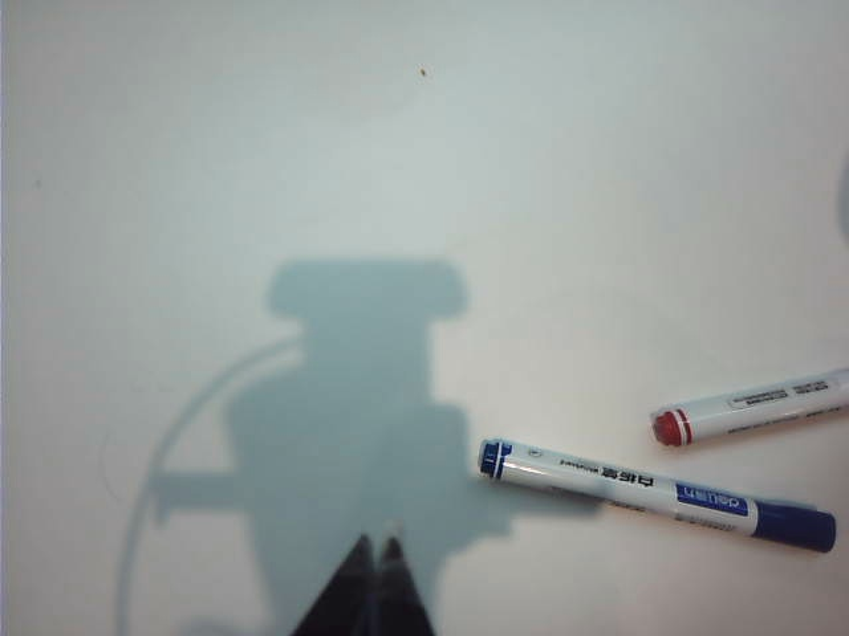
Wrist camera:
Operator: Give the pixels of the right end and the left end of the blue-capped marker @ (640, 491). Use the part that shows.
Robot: (835, 536) and (479, 452)
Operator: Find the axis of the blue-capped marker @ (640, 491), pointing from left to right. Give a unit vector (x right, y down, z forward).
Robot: [0.97, 0.21, -0.11]
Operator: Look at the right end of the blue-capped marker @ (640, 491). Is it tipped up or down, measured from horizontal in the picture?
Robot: Down.
